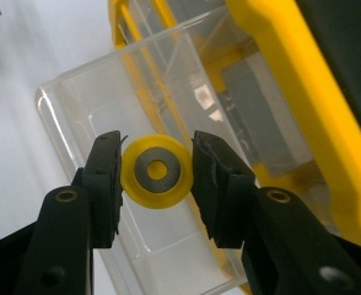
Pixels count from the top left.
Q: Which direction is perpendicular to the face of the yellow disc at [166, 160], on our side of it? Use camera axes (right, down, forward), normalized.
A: [0.09, -0.28, -0.96]
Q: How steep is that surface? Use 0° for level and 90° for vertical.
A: 15°
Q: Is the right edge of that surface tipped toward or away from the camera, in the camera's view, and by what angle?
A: 2° away
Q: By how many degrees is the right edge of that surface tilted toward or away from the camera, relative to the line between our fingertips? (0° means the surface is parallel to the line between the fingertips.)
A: 4° toward
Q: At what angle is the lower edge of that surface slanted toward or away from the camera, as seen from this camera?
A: 13° toward
